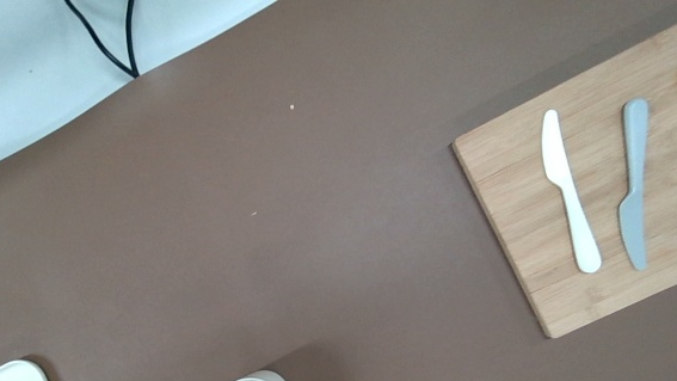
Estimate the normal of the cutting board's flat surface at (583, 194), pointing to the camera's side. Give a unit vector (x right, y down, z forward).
(-0.02, -0.16, -0.99)

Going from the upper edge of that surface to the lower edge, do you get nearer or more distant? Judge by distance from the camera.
Nearer.

